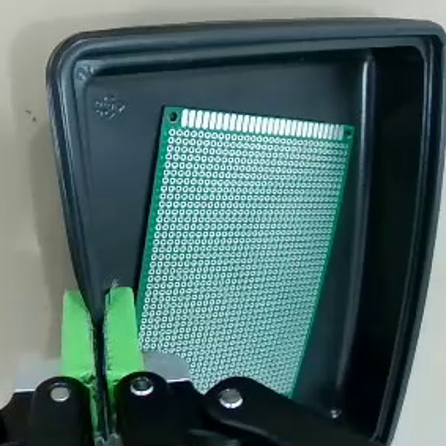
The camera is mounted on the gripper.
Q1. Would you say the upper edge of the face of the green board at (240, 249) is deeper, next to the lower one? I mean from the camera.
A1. No.

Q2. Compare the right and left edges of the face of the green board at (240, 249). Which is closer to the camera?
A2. The left edge.

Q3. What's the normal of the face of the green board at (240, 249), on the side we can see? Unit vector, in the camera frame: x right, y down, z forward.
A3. [0.50, 0.32, -0.80]

